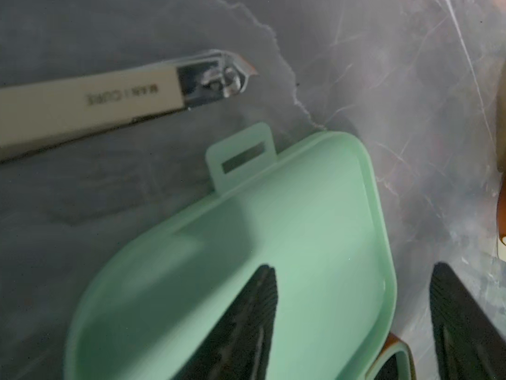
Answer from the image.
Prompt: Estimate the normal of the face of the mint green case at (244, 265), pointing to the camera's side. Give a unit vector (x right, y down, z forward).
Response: x=0.49, y=0.29, z=-0.82

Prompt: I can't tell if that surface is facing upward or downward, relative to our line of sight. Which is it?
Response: Downward.

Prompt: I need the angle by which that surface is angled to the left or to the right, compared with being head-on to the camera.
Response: 33° to the right.

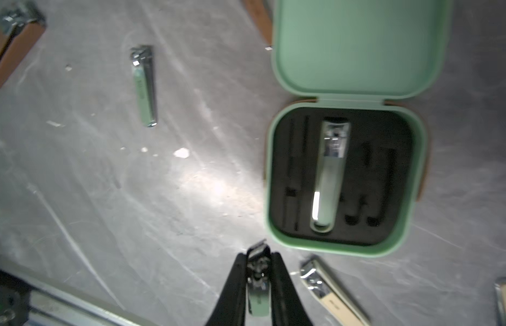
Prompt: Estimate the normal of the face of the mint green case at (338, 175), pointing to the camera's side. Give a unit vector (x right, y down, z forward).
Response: x=-0.09, y=0.23, z=-0.97

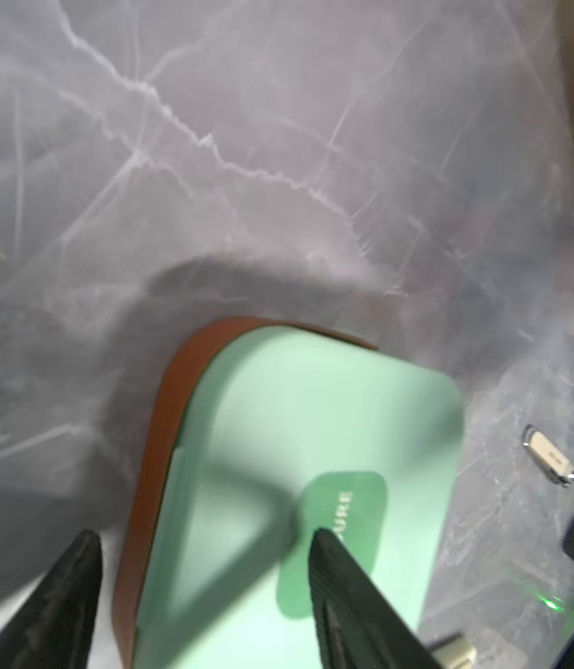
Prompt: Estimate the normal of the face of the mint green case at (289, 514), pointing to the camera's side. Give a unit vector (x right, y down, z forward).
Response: x=0.60, y=0.14, z=-0.78

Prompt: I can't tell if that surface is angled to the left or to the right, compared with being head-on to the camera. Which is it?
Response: To the right.

